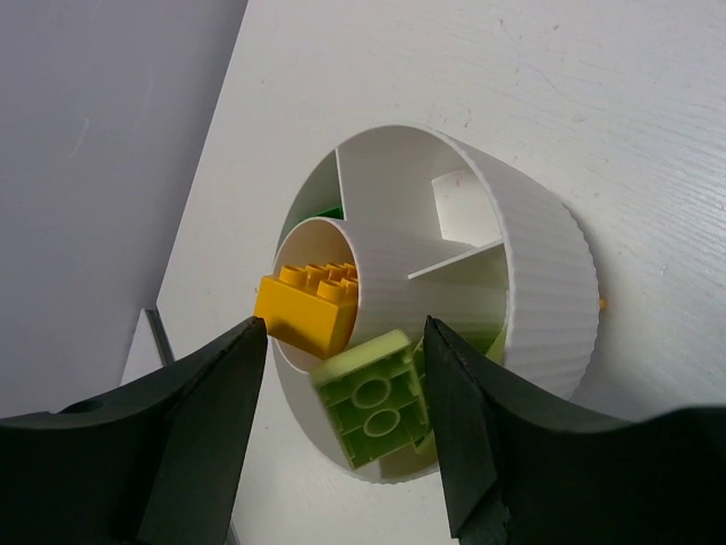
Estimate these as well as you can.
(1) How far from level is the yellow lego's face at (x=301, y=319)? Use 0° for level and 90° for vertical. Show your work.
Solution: Normal (right, down, forward): [-0.44, 0.10, -0.89]
Up: [-0.75, -0.08, -0.66]
Result: 25°.
